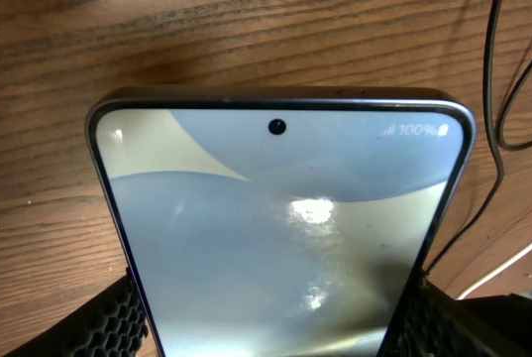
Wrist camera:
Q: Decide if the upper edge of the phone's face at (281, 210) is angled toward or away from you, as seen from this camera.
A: Toward
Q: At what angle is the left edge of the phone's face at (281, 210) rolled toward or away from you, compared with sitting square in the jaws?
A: 1° toward
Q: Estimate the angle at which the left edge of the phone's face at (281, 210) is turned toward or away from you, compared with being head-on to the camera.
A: 5° toward
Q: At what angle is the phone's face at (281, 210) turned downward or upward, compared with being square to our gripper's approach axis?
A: 4° down
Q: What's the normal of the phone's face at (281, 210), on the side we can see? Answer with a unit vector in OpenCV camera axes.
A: (0.03, 0.50, -0.87)
